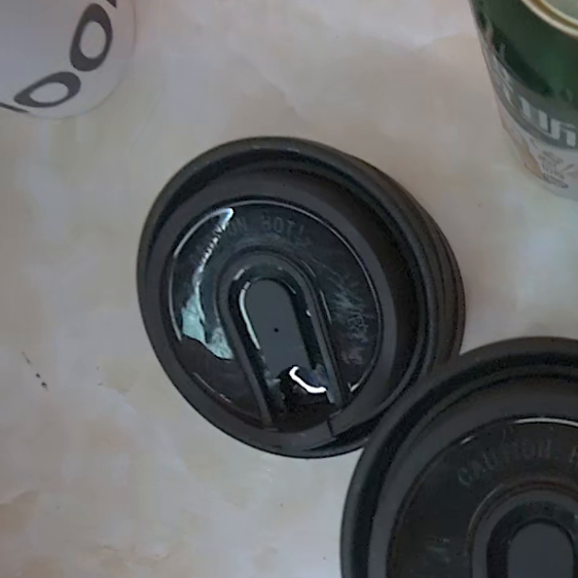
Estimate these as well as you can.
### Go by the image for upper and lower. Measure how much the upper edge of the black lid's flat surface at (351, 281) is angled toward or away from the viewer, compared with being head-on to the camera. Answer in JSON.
{"direction": "toward", "degrees": 7}

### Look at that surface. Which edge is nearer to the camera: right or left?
the right edge

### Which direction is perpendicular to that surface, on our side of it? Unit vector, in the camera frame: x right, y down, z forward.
x=-0.35, y=0.13, z=-0.93

